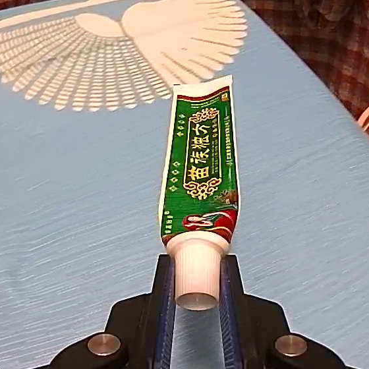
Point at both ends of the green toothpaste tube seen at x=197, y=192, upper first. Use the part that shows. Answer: x=202, y=74 and x=192, y=310
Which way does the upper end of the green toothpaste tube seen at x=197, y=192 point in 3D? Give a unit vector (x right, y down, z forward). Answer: [0.05, -0.75, 0.66]
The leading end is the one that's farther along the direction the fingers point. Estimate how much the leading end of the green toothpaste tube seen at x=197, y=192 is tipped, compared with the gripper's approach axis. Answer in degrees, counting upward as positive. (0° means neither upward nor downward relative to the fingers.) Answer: 30
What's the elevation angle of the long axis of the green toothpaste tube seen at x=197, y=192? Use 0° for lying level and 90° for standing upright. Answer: 4°
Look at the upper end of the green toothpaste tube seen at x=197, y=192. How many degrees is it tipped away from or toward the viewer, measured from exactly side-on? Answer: away by 45°
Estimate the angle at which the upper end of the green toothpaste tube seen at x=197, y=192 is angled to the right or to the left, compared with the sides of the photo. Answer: right by 2°
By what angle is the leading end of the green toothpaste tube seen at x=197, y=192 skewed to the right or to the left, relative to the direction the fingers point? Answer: right by 2°
